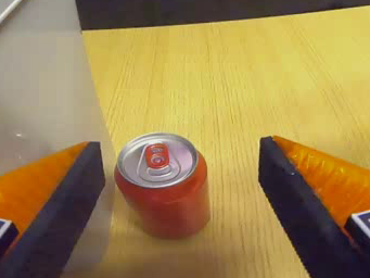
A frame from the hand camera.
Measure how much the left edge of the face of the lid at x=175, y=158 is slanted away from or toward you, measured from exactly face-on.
away by 8°
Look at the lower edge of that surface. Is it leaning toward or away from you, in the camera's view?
toward
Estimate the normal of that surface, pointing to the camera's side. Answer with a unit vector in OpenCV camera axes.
x=-0.10, y=-0.53, z=-0.84
